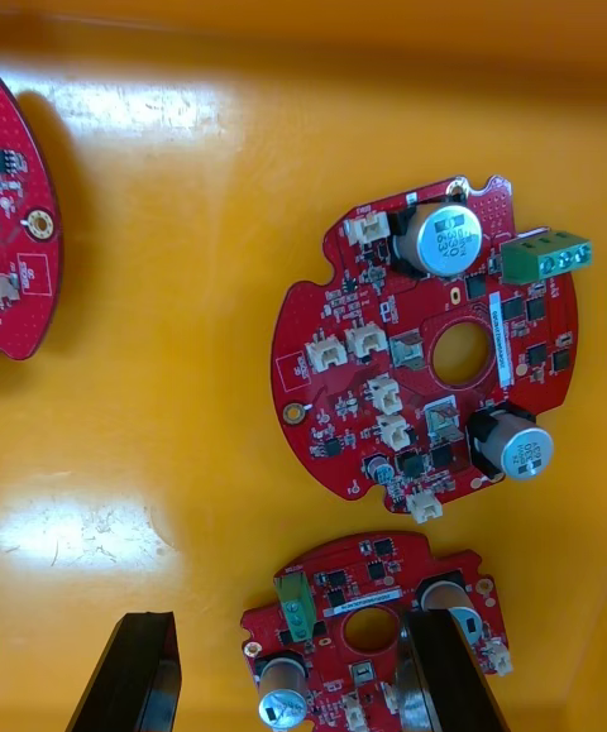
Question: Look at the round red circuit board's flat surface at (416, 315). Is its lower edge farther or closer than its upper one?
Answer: Farther.

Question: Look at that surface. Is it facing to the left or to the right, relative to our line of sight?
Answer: To the right.

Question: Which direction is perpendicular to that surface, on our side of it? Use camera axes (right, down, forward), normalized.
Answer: x=0.24, y=0.26, z=-0.94

